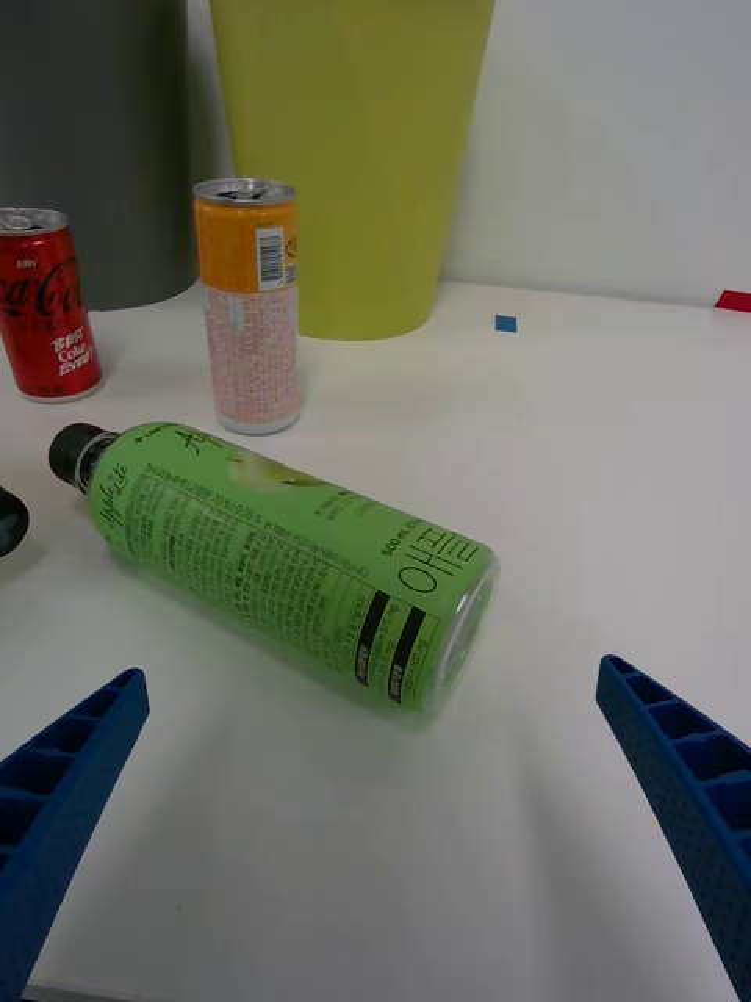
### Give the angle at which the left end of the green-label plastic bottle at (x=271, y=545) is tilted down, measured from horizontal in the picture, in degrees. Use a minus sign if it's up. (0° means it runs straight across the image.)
-26

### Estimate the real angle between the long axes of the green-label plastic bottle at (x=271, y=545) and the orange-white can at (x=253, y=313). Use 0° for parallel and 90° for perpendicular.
90 degrees.

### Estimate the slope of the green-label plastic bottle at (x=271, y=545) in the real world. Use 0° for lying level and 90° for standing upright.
0 degrees.

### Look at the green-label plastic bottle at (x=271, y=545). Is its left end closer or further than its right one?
Further.

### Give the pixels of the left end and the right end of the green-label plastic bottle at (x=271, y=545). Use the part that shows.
(x=55, y=439) and (x=472, y=642)

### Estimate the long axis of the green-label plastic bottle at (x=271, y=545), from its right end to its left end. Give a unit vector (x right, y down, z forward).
x=-0.86, y=-0.36, z=0.36

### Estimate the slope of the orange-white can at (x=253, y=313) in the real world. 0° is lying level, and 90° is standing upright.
89 degrees.

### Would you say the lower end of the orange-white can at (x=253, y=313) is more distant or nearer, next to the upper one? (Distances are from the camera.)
More distant.

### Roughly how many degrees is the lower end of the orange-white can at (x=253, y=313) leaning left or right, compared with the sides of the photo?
Right by 4 degrees.

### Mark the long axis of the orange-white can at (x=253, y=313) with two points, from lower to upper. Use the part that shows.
(x=260, y=433) and (x=245, y=179)

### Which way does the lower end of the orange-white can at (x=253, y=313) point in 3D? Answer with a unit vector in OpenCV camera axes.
x=-0.06, y=0.78, z=0.63

